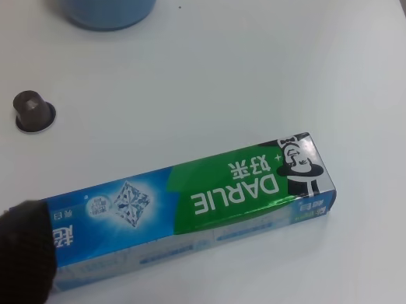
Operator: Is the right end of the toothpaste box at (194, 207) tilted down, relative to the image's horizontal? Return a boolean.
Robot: false
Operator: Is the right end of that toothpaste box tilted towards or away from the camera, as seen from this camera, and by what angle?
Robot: 5 deg away
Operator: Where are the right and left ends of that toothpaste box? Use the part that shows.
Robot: (328, 167) and (45, 252)
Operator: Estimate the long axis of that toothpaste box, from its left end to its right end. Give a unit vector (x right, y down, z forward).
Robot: [0.96, -0.26, 0.13]
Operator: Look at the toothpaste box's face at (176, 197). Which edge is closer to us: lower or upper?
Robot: lower
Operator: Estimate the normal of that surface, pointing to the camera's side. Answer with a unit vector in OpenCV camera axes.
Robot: [-0.04, -0.55, -0.83]
